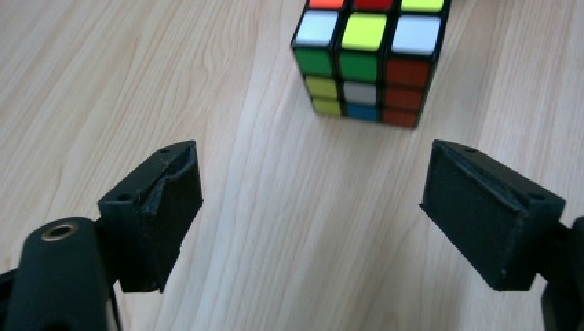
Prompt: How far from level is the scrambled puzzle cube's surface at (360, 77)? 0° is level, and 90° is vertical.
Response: 87°

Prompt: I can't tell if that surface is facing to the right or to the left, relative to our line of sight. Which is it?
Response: left

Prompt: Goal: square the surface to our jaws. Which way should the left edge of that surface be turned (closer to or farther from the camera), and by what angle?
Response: turn it closer to the camera by 18°

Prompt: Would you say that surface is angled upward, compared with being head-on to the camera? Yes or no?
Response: no

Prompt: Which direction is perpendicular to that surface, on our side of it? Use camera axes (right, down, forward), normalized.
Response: [-0.32, 0.90, -0.31]

